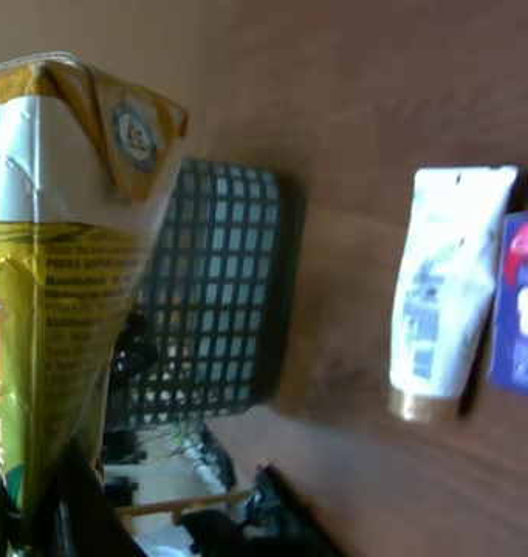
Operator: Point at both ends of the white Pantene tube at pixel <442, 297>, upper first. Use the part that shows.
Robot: <464, 168> and <421, 423>
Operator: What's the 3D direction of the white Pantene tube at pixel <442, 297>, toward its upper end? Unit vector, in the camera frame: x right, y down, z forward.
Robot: x=0.11, y=-0.99, z=-0.09
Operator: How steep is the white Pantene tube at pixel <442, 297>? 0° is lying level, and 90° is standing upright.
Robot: 0°
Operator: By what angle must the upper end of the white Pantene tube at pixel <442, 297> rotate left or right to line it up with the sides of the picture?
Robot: turn it 10° left
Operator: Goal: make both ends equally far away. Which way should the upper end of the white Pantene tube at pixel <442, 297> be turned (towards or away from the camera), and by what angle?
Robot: turn it 5° away from the camera
